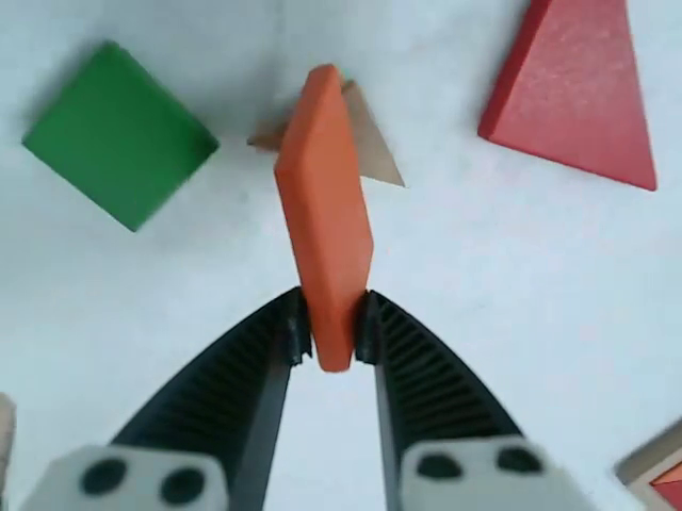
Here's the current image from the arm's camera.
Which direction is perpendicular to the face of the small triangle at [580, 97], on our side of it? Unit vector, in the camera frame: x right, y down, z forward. x=0.16, y=0.37, z=-0.92
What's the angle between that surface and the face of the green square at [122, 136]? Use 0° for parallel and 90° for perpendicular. 2 degrees.
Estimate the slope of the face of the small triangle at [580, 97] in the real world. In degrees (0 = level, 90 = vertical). 2 degrees.
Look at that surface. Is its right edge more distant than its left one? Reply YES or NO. YES
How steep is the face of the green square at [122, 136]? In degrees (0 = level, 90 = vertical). 2 degrees.
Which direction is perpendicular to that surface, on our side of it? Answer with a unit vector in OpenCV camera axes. x=0.14, y=0.34, z=-0.93
